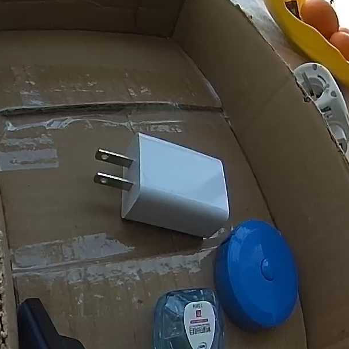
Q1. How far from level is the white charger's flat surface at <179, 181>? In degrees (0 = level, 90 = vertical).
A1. 0 deg

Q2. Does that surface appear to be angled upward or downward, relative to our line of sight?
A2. up

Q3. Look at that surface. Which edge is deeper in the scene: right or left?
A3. right

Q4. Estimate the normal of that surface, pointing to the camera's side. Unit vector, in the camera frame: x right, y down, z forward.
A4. (0.46, -0.56, -0.69)

